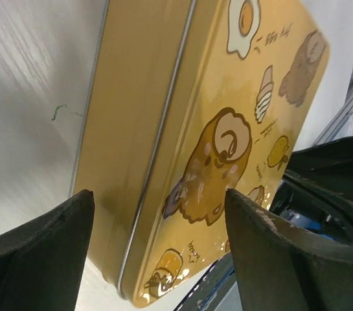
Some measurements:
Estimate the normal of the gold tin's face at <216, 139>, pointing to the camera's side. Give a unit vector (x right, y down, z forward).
(0.75, 0.38, -0.55)
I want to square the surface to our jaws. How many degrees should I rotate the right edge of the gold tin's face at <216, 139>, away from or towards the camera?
turn it 45 degrees towards the camera
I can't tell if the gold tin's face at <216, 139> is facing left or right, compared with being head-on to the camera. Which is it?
right
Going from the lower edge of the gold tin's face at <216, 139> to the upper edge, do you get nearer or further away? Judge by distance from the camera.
nearer
